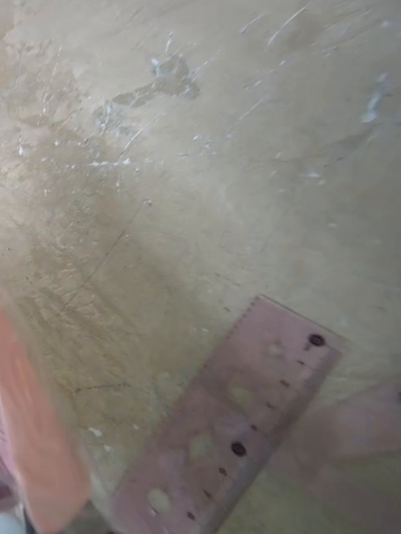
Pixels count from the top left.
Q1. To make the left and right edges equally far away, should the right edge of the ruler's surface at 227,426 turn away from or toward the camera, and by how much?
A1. turn it 15 degrees toward the camera

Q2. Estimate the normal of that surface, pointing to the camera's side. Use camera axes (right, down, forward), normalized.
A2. x=0.21, y=-0.32, z=-0.92

